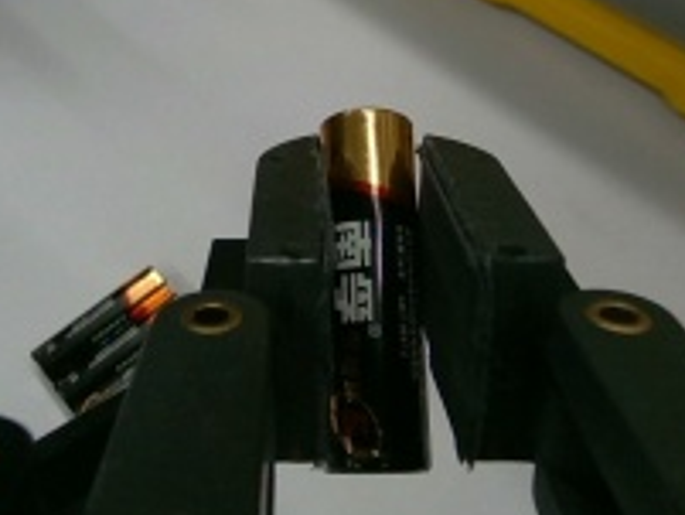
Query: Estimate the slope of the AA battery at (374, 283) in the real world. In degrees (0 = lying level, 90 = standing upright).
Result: 13 deg
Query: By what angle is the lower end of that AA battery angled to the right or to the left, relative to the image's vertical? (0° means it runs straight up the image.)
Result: 0 deg
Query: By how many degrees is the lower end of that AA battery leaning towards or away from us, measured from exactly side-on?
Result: 16 deg towards
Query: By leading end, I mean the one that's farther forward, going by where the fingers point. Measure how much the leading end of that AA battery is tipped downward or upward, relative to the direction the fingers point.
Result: 47 deg up
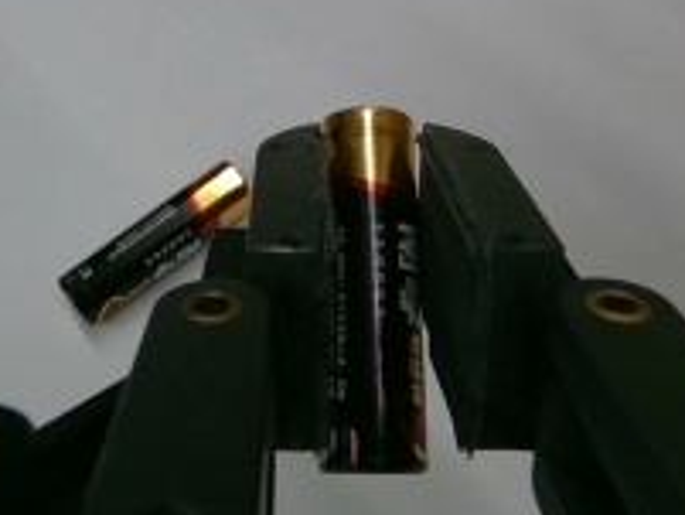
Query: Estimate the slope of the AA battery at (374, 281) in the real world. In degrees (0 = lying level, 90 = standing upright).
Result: 0 deg
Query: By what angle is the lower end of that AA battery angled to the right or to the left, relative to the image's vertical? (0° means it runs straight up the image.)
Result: 0 deg
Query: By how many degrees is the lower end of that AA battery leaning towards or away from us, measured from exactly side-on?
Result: 22 deg towards
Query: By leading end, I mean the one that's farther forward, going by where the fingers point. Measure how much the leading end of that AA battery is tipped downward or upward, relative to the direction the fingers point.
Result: 41 deg up
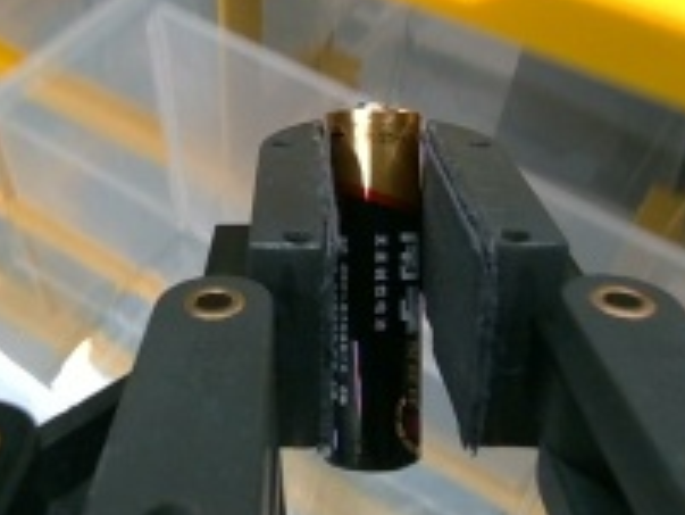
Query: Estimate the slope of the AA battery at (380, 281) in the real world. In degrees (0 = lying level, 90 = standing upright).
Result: 30 deg
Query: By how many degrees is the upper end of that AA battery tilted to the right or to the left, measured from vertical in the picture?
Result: 0 deg
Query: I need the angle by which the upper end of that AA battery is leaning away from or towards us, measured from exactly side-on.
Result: 4 deg away
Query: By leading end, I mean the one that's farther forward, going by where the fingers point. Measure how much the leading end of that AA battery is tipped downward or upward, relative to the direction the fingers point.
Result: 57 deg up
